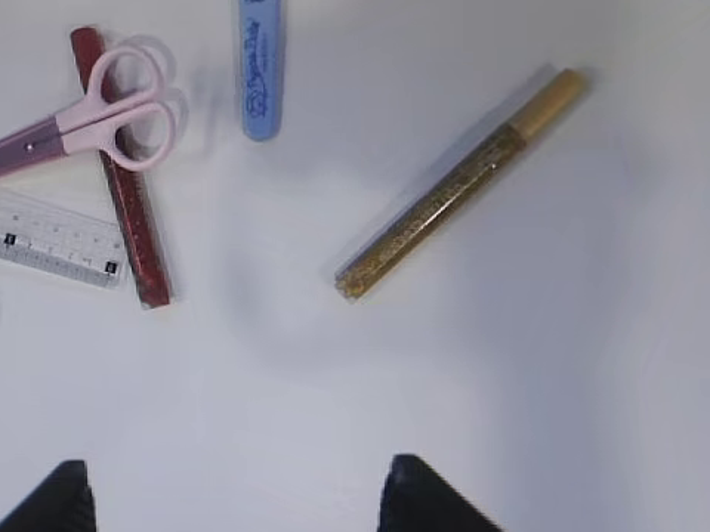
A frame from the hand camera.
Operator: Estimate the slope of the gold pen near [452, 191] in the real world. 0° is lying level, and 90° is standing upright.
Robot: 1°.
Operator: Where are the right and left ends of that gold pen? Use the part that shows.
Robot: [581, 75] and [341, 292]
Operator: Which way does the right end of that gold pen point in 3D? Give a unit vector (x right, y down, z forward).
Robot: [0.74, -0.68, -0.03]
